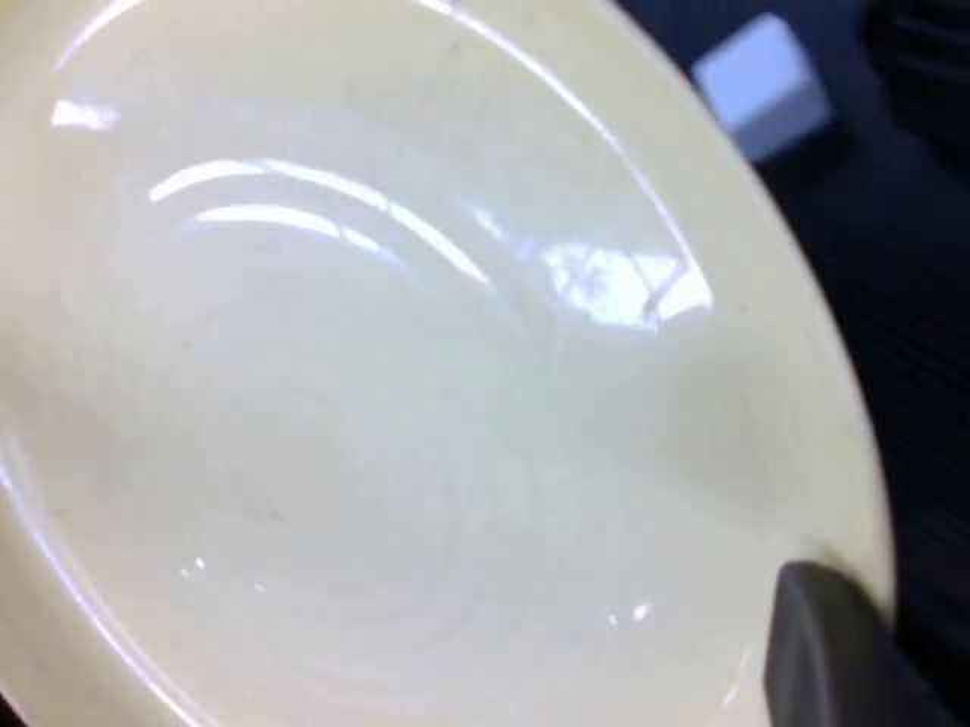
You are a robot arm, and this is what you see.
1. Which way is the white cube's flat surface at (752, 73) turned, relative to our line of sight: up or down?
Up.
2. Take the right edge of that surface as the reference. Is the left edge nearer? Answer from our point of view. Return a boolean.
False
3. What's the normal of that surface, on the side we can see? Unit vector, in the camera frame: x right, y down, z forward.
(-0.65, -0.17, -0.74)
